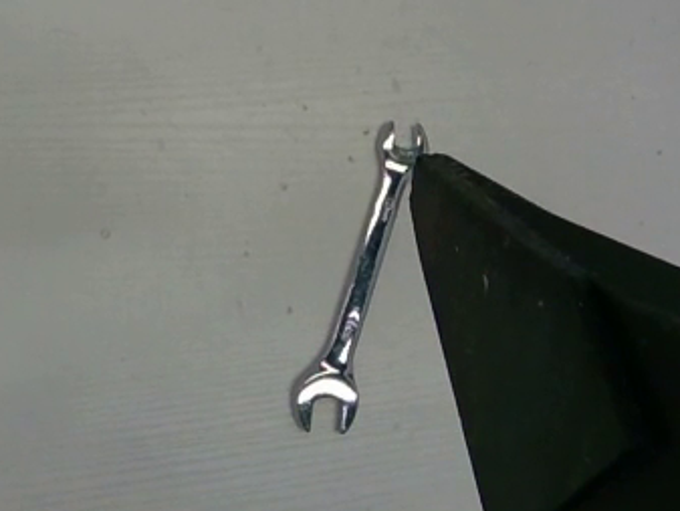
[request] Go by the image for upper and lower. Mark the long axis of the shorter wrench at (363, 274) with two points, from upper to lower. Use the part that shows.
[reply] (409, 122) and (315, 434)
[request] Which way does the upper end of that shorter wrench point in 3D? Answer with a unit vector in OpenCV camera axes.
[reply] [0.31, -0.94, 0.15]
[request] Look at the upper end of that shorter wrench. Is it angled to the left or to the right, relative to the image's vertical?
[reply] Right.
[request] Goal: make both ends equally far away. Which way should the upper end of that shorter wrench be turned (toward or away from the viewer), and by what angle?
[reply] Turn it 8° toward the viewer.
